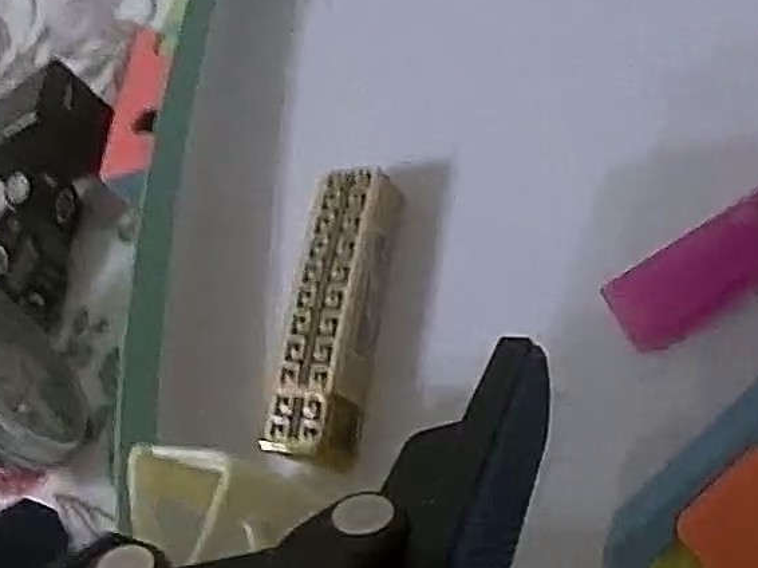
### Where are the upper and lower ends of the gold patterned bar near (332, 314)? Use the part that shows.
(365, 166) and (306, 462)

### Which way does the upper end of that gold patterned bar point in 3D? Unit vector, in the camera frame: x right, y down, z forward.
[0.19, -0.92, 0.34]

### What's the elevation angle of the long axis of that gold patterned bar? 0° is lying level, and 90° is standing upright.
1°

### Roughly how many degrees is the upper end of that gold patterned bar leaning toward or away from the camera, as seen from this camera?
17° away from the camera

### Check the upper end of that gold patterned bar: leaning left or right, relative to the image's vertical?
right

